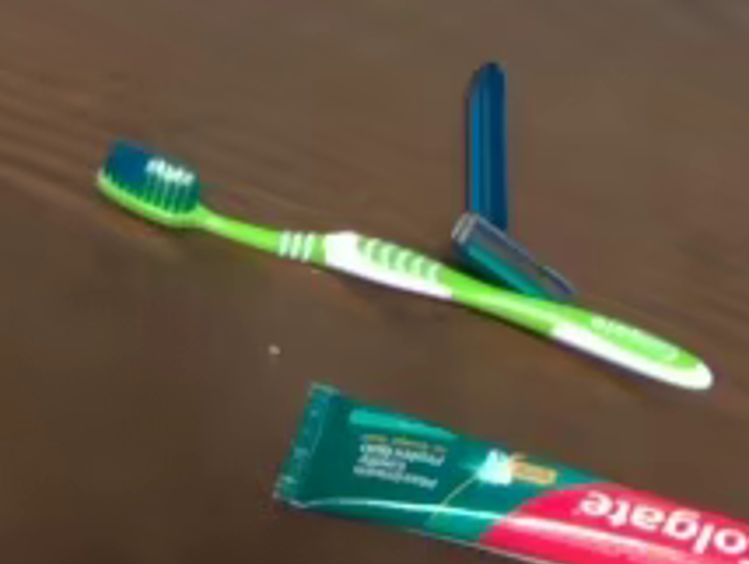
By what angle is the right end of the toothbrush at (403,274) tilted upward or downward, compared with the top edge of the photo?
Downward by 17 degrees
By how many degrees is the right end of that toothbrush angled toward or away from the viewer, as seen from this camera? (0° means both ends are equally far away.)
0 degrees
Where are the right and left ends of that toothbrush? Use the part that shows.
(715,368) and (97,179)
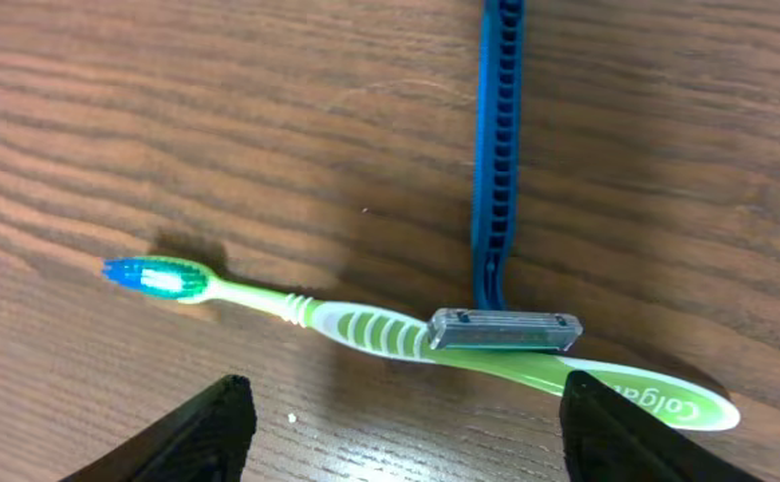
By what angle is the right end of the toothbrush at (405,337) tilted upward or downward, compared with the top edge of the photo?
Downward by 14 degrees
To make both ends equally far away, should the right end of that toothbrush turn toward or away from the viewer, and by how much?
Turn it away from the viewer by 12 degrees
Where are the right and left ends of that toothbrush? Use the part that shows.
(739,417) and (104,263)
